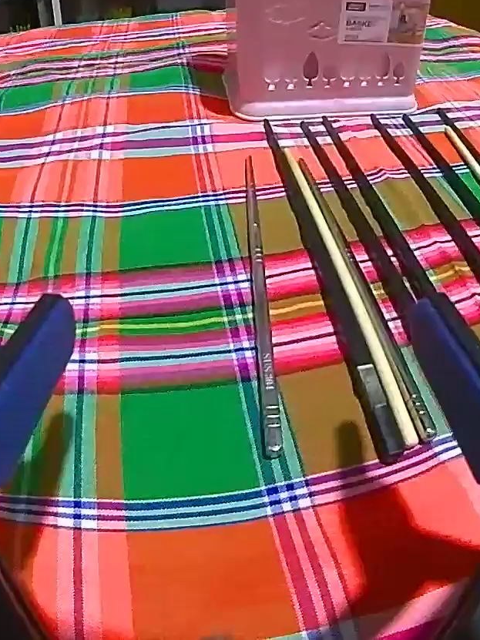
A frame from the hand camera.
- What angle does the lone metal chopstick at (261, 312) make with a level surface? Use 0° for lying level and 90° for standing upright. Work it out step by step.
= Ends: upper (248, 162); lower (273, 459)
Axis, lower to upper (right, down, forward): x=-0.03, y=-0.78, z=0.63
Up: x=-0.01, y=-0.63, z=-0.77
Result: 0°
